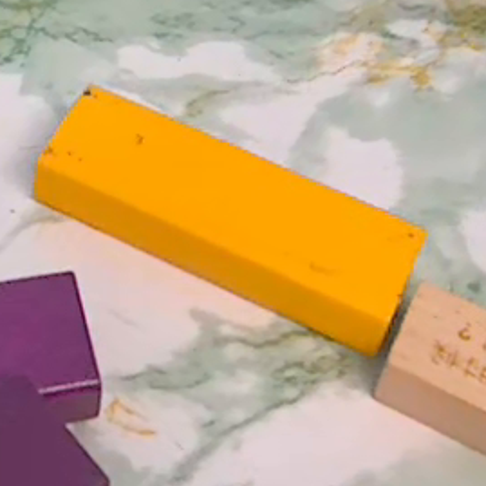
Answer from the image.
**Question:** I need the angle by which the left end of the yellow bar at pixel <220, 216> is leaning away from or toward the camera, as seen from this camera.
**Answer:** 9° away from the camera

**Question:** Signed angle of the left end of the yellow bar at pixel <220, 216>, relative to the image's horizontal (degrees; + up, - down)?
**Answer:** 24

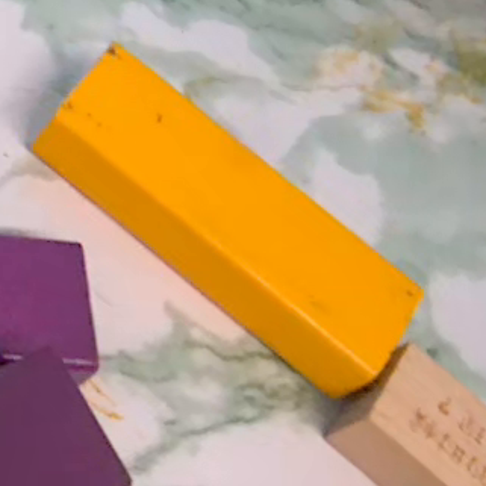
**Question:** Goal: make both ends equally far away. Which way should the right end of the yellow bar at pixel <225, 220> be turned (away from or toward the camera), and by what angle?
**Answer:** Turn it 8° toward the camera

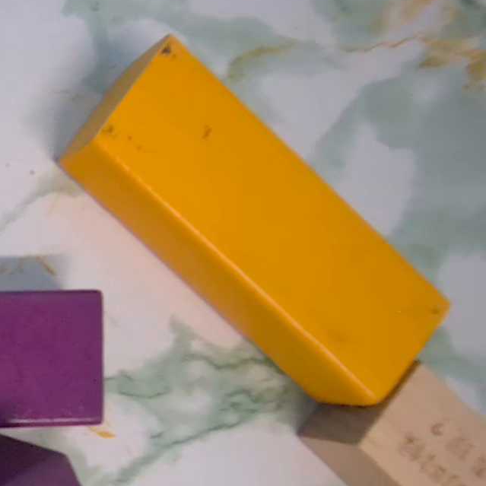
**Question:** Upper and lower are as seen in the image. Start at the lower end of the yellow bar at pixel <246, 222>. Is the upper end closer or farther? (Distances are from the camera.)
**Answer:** Closer

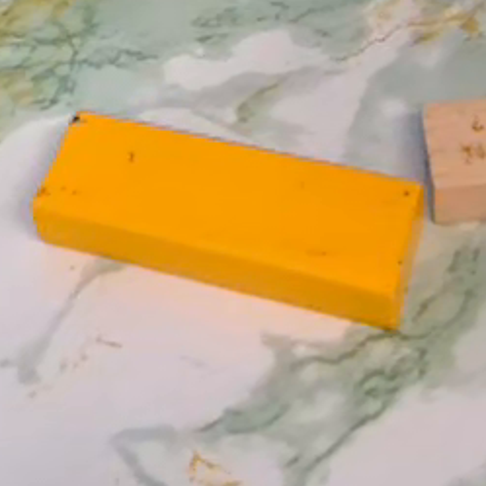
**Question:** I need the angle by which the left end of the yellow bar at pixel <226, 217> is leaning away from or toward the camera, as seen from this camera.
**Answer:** 16° away from the camera

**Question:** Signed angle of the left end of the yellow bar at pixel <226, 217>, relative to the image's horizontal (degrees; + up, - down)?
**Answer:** 14

